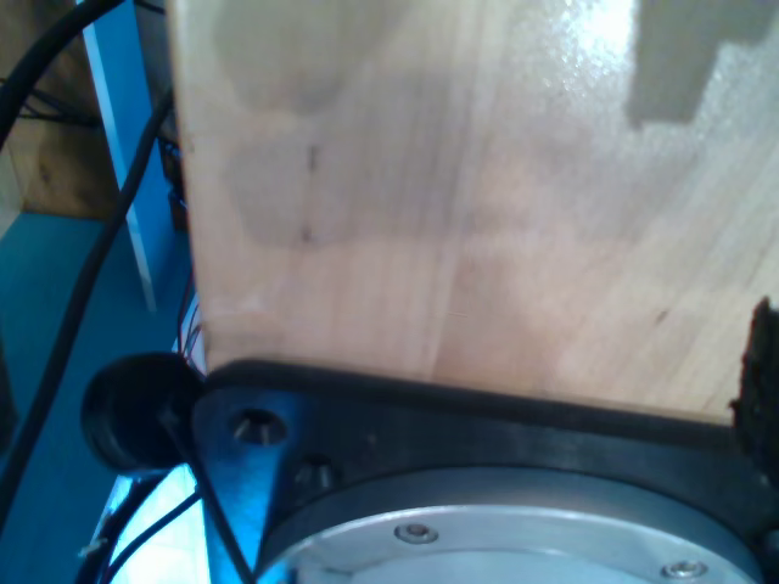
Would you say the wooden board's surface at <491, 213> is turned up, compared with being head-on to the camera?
No.
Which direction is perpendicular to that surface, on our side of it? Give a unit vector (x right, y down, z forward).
[-0.08, 0.68, -0.73]
